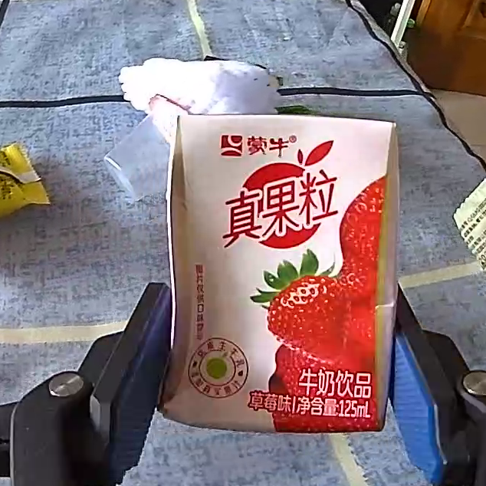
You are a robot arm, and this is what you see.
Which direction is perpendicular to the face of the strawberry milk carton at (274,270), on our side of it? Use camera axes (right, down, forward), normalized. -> x=-0.05, y=0.05, z=-1.00
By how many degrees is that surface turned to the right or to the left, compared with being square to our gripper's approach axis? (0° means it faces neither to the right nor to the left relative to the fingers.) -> Right by 1 degree.
